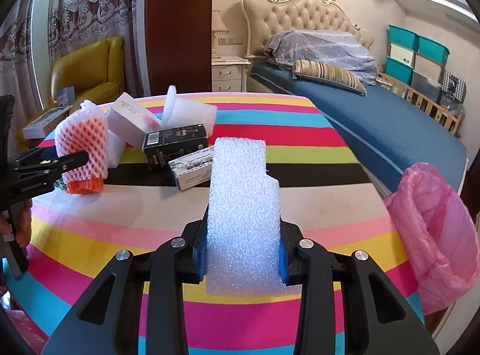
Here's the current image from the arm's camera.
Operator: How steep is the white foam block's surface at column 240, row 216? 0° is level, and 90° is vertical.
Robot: 23 degrees.
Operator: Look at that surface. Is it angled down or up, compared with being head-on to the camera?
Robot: Up.
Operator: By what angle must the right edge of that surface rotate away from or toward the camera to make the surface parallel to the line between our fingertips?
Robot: Turn it 3 degrees toward the camera.
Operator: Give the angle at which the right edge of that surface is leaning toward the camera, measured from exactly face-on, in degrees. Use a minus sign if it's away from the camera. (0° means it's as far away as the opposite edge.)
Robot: -3
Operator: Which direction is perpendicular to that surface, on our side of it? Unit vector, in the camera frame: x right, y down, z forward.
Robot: (0.04, -0.39, -0.92)
